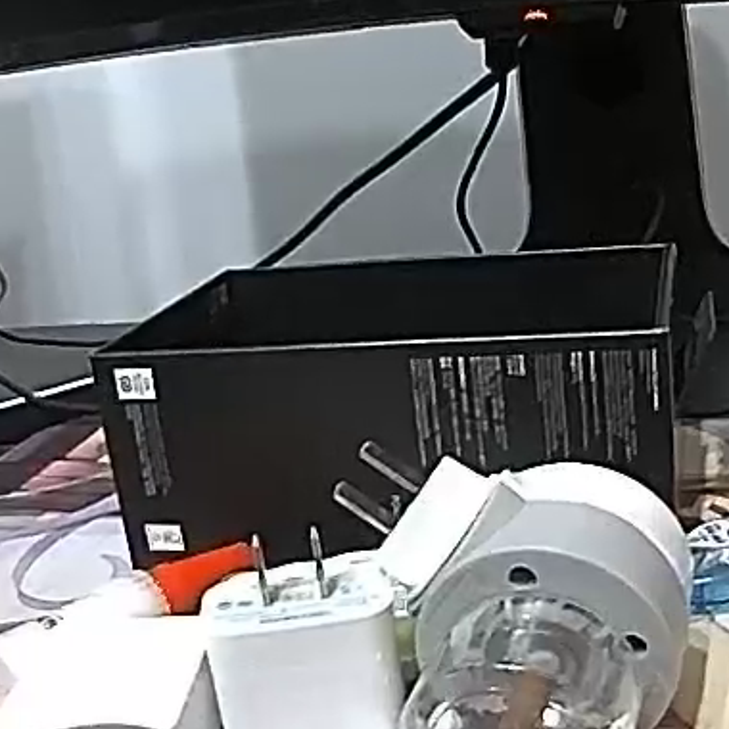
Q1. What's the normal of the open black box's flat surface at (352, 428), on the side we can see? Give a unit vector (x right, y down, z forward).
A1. (-0.28, 0.29, -0.92)

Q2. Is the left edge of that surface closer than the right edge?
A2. No

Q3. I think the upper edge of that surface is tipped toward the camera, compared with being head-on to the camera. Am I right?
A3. Yes

